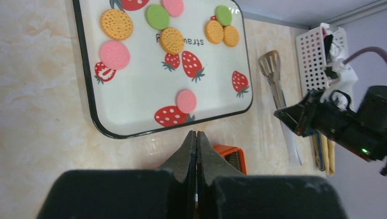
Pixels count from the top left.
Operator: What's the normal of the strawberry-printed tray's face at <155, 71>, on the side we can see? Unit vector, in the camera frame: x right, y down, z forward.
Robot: [0.56, -0.02, -0.82]
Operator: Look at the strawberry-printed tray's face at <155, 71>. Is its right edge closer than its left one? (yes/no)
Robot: no
